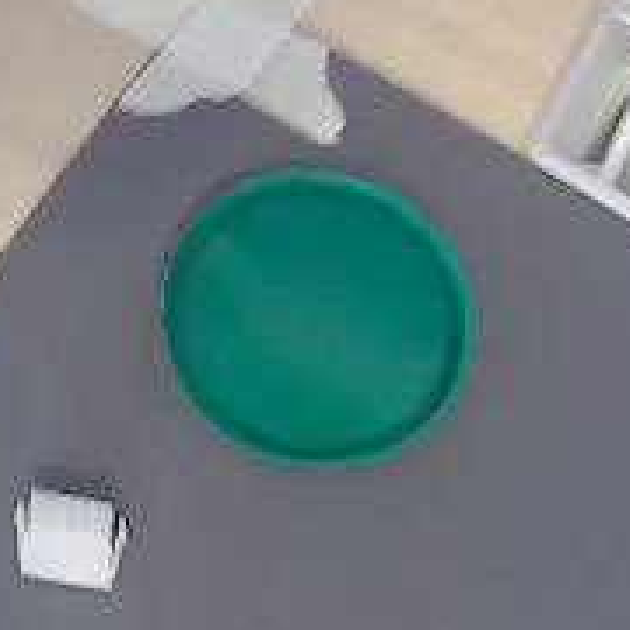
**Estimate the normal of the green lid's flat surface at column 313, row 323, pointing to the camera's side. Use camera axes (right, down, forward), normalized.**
(0.11, -0.31, -0.94)

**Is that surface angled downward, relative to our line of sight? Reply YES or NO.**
NO

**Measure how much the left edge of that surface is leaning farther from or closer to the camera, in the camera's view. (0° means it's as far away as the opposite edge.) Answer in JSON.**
{"direction": "closer", "degrees": 6}

